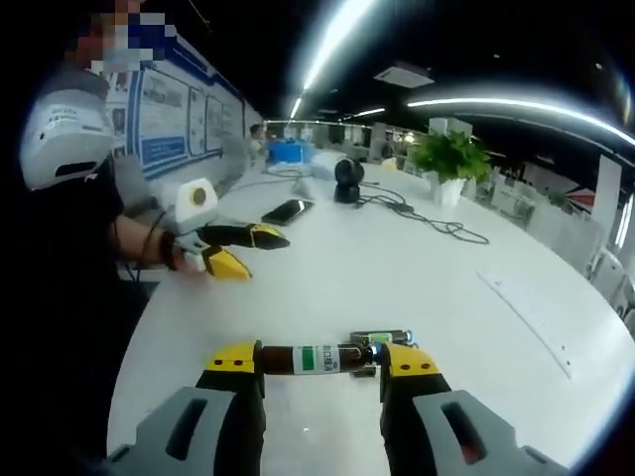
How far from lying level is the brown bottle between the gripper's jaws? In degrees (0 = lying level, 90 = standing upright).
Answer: 3 degrees
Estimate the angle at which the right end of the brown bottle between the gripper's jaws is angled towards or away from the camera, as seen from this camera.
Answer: 1 degree towards
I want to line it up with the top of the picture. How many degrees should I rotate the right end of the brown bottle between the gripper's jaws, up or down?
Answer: turn it 1 degree down
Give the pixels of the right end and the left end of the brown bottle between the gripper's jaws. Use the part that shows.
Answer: 376,356 and 260,359
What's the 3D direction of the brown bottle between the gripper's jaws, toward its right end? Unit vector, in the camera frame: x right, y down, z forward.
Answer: x=1.00, y=-0.02, z=0.00
